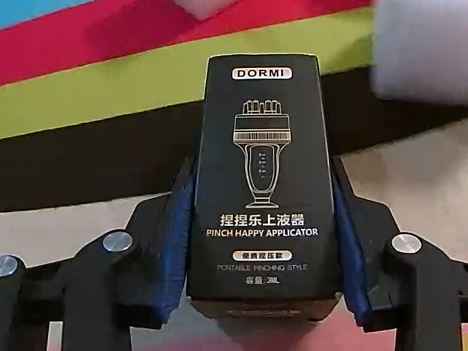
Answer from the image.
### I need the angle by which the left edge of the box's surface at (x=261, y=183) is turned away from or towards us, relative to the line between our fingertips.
2° away

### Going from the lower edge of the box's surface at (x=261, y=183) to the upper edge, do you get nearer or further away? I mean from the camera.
Further away

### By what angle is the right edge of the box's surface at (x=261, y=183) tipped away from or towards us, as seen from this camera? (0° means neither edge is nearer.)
2° towards

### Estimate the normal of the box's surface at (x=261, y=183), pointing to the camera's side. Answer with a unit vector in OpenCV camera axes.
(-0.08, -0.44, -0.90)

